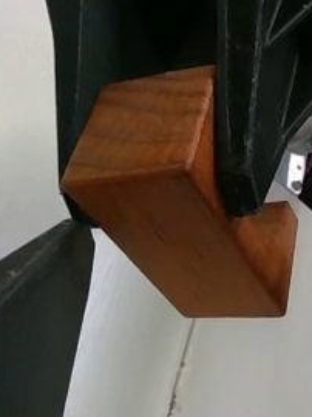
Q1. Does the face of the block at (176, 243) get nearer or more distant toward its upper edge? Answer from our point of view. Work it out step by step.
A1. Normal (right, down, forward): x=-0.22, y=0.80, z=-0.56
Result: nearer

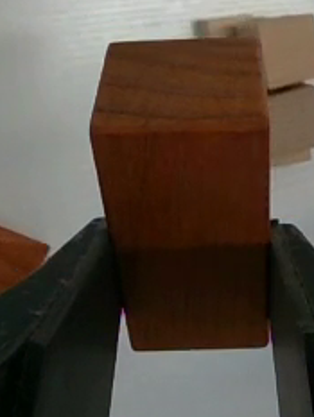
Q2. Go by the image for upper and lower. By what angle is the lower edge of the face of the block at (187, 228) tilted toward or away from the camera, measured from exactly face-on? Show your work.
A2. Normal (right, down, forward): x=-0.07, y=0.66, z=-0.74
Result: away by 43 deg

